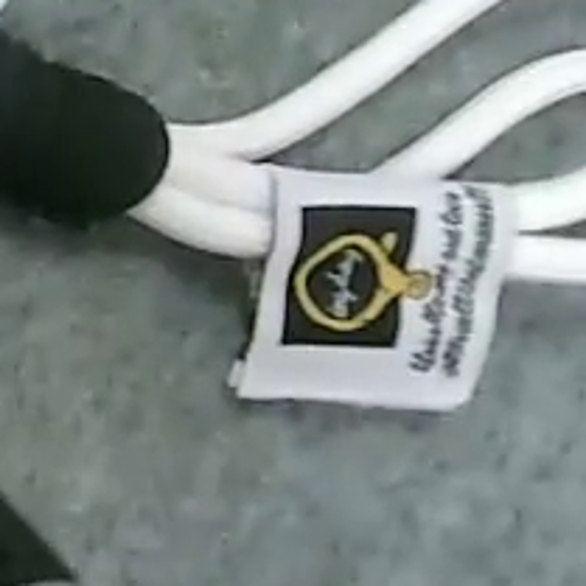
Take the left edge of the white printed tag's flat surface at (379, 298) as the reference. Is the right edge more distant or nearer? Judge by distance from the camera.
more distant
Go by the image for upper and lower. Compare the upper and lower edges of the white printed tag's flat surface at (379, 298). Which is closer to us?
upper
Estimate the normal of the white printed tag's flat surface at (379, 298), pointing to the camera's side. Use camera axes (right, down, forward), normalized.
x=0.49, y=0.28, z=-0.83
